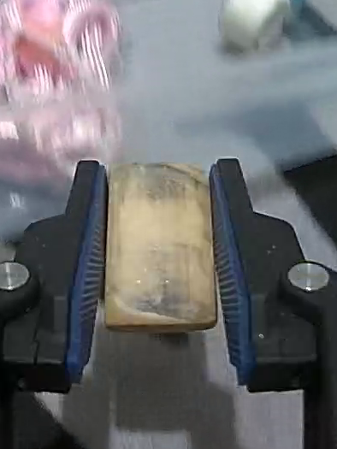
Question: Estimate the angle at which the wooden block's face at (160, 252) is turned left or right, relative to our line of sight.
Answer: 2° right

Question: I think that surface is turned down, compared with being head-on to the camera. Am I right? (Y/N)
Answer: N

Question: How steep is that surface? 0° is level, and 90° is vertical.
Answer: 11°

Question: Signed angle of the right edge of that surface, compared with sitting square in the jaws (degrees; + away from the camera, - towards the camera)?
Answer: 1

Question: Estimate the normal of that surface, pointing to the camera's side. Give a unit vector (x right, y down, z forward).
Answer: x=0.05, y=-0.36, z=-0.93

